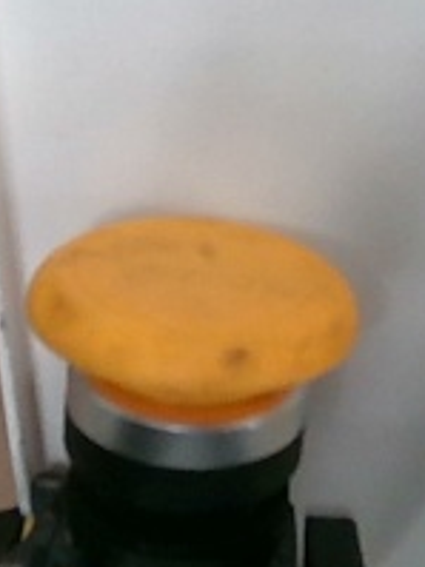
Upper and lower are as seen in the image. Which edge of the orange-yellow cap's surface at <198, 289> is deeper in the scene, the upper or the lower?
The upper edge.
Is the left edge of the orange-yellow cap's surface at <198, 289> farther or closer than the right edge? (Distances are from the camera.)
Closer.
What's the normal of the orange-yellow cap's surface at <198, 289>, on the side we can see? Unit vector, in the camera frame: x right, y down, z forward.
[0.12, -0.81, -0.58]
